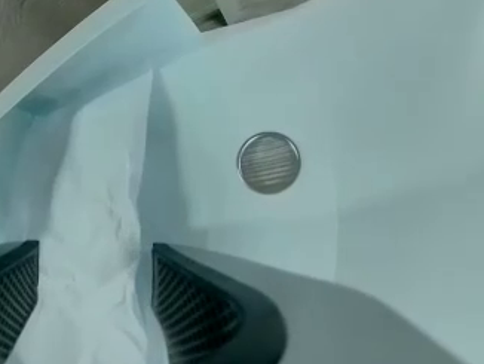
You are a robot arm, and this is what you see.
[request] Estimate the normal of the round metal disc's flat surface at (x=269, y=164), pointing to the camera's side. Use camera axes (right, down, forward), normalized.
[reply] [-0.15, -0.11, -0.98]
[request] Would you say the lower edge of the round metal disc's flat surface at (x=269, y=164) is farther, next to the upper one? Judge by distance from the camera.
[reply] No.
